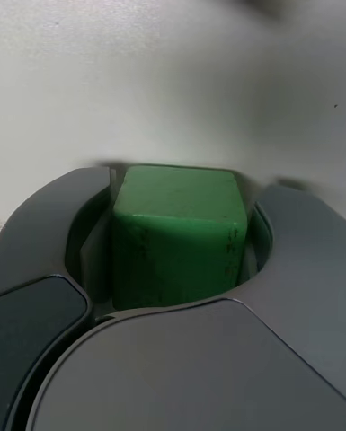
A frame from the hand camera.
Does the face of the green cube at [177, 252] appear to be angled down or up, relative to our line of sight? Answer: down
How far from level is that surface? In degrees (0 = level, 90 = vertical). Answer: 6°
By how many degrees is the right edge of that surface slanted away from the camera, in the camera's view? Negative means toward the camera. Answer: -5
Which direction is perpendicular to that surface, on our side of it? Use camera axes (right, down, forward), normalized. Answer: [-0.08, 0.43, -0.90]
